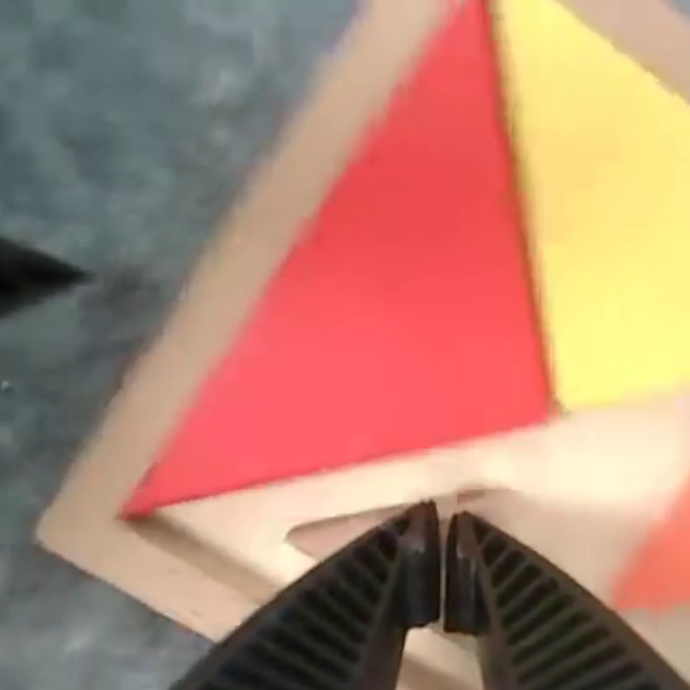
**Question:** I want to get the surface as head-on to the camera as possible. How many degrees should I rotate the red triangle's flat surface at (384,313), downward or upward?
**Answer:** turn it up by 3 deg

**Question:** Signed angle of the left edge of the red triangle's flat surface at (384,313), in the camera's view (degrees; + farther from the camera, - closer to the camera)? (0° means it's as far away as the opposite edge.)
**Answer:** 3

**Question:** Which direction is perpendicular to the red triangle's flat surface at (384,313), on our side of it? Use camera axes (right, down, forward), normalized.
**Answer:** (-0.11, 0.09, -0.99)

